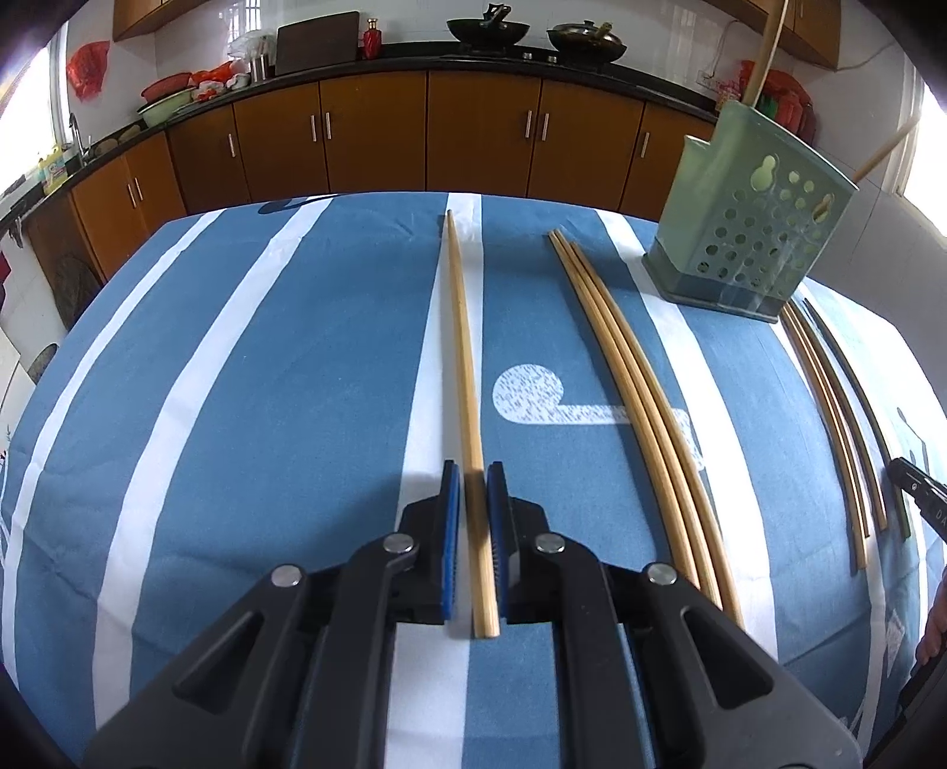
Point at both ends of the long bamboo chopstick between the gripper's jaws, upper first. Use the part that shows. <451, 210> and <489, 638>
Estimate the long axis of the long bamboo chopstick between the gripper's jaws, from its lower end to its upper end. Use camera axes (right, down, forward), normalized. x=-0.08, y=-0.76, z=0.64
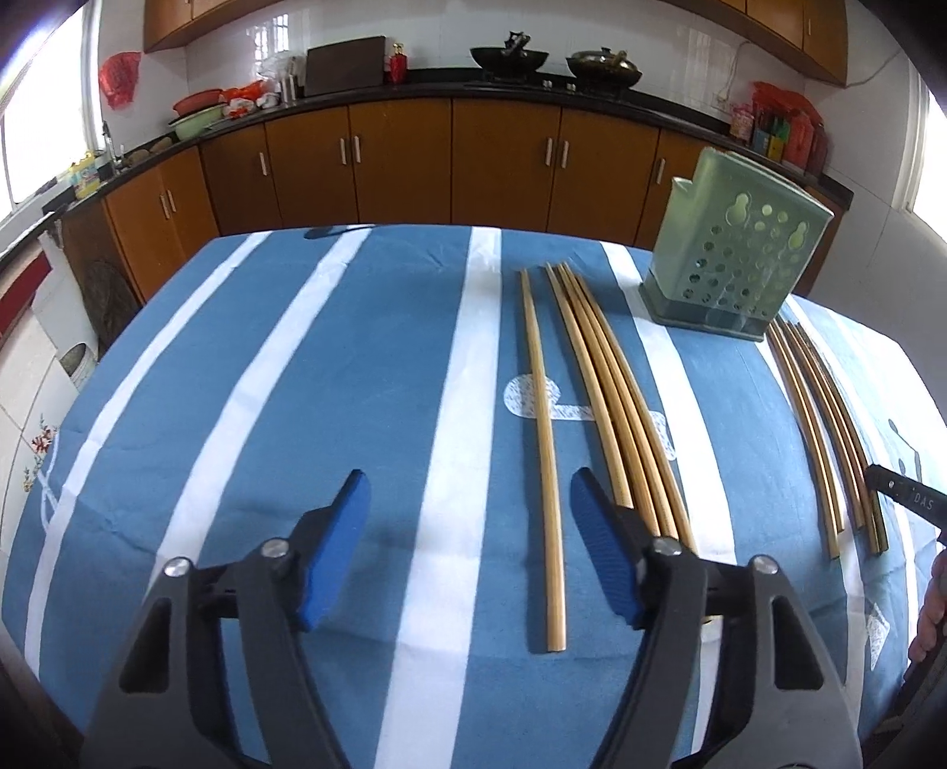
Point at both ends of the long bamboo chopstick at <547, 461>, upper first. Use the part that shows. <524, 270> and <557, 651>
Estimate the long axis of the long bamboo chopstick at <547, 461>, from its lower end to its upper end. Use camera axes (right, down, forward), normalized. x=0.04, y=-0.74, z=0.67
